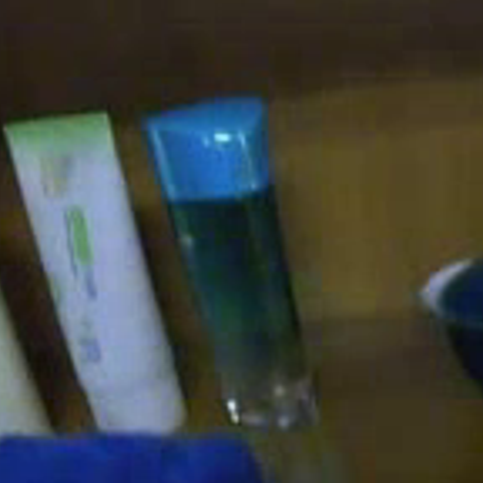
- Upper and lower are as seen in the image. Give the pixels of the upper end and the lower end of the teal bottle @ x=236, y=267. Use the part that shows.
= x=199, y=103 and x=278, y=433
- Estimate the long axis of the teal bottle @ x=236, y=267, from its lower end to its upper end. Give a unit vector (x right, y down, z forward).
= [-0.20, -0.90, -0.39]
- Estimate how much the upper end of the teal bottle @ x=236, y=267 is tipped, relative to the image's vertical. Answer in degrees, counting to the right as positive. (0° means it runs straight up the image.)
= -13
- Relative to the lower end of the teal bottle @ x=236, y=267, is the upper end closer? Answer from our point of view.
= yep
